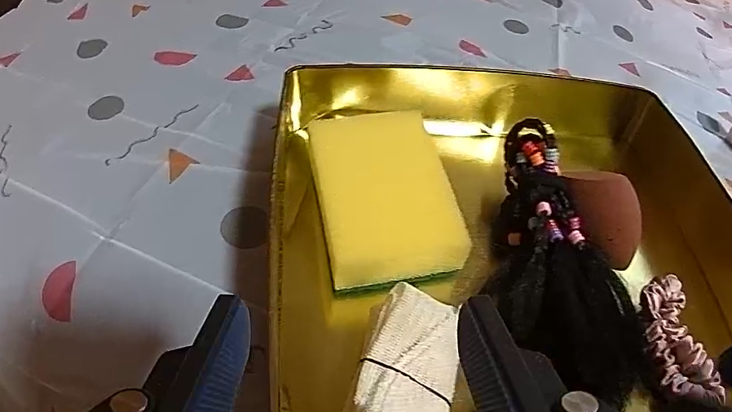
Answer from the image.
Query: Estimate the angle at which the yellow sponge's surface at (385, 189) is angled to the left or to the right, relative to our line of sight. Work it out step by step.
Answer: Normal (right, down, forward): (0.09, -0.58, -0.81)
Result: 9° right
